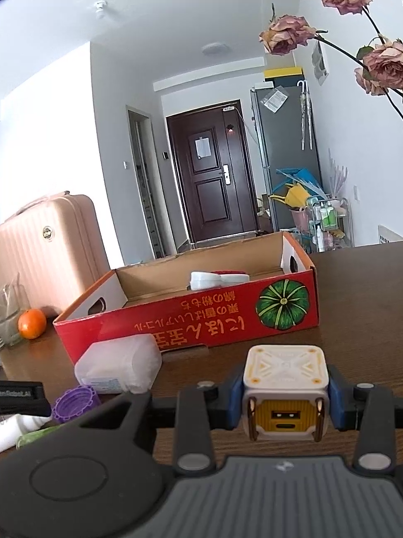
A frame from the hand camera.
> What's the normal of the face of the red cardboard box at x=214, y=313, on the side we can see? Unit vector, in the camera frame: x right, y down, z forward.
[-0.10, 0.35, -0.93]
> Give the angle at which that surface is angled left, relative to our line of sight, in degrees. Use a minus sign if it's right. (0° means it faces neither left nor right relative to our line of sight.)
4
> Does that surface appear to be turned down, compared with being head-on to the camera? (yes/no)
Yes
